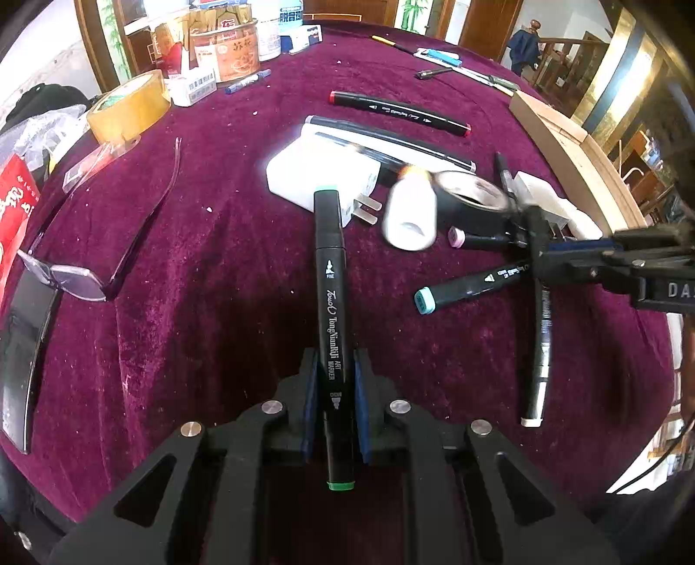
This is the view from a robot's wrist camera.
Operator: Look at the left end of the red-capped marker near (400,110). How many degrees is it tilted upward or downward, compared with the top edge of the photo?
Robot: 15° upward
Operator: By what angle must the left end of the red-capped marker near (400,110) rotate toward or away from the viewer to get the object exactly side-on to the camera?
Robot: turn it 5° away from the viewer
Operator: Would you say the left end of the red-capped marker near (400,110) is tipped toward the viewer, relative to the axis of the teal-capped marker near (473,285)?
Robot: no
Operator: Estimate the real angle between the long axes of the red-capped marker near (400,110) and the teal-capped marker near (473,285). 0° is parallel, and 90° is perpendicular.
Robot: 27°
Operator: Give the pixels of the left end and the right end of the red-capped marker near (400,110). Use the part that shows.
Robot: (329,96) and (470,133)
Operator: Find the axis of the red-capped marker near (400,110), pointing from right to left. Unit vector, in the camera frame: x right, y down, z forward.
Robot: (-0.98, -0.22, -0.03)
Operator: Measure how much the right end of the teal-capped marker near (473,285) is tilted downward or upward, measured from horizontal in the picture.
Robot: 17° upward
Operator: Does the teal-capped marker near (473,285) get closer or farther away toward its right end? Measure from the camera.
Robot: farther away
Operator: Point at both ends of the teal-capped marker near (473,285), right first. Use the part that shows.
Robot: (530,267) and (414,303)
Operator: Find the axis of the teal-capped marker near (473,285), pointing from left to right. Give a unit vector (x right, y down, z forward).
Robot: (0.96, -0.22, 0.19)
